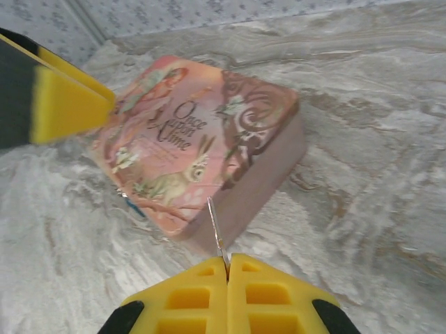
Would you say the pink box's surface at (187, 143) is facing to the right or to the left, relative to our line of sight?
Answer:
to the left
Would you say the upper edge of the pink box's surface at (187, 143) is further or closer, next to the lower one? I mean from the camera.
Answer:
further
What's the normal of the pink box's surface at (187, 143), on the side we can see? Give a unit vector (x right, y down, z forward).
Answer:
x=-0.36, y=-0.55, z=-0.75
